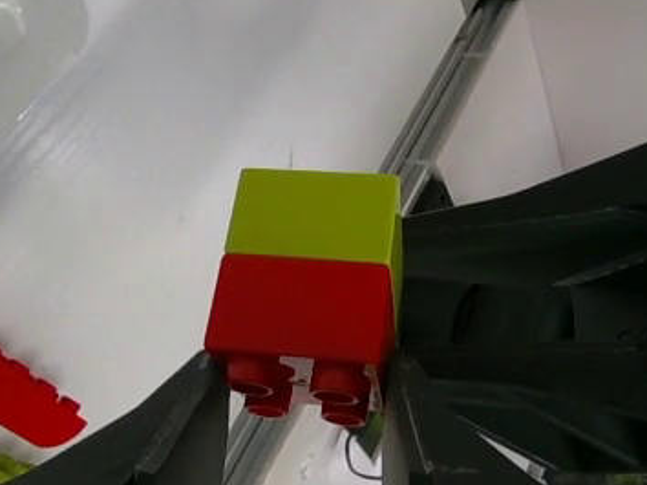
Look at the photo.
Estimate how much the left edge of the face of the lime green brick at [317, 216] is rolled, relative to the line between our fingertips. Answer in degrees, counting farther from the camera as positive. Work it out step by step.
Normal (right, down, forward): x=-0.07, y=-0.42, z=-0.91
Line between the fingertips: x=1.00, y=0.01, z=0.00
Result: 4
